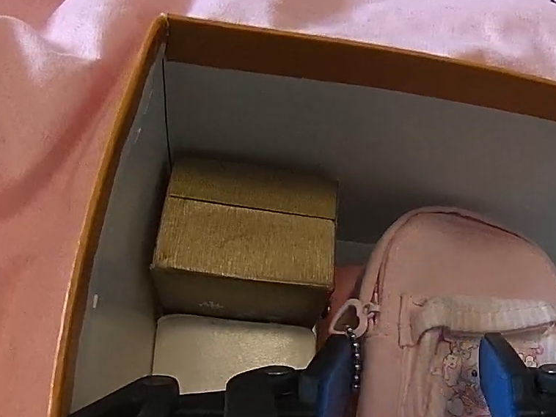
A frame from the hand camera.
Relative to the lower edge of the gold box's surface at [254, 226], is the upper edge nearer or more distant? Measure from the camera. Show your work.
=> Normal (right, down, forward): [0.14, -0.48, -0.87]
Result: More distant.
